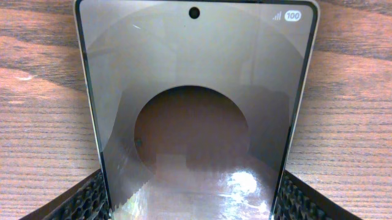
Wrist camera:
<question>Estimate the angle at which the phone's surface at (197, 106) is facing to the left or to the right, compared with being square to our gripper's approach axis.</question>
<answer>2 degrees left</answer>
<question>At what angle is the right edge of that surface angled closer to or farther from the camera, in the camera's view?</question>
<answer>2 degrees closer</answer>
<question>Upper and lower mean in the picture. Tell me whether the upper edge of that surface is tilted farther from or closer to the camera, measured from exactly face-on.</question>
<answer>Closer</answer>
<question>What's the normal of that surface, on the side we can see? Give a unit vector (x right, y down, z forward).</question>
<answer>(-0.04, 0.37, -0.93)</answer>
